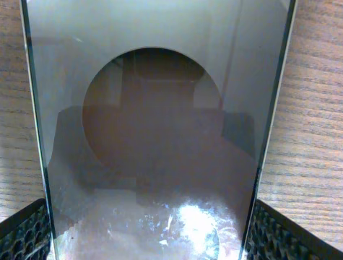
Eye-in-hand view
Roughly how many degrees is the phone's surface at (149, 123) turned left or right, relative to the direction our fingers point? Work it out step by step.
Normal (right, down, forward): (0.13, 0.28, -0.95)
Fingers: (-0.08, -0.44, 0.90)
Result: 2 degrees right

